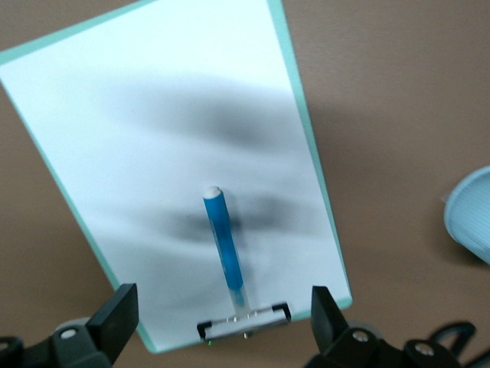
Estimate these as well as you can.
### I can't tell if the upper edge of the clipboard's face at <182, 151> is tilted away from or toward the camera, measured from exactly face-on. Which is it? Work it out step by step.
Normal (right, down, forward): x=-0.01, y=0.31, z=-0.95
Result: toward

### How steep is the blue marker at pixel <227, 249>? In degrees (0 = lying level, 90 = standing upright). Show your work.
Ends: lower <244, 316>; upper <211, 187>
Axis, upper to lower (right, down, forward): x=0.18, y=0.90, z=0.39
Up: x=-0.01, y=0.32, z=-0.95
Result: 5°

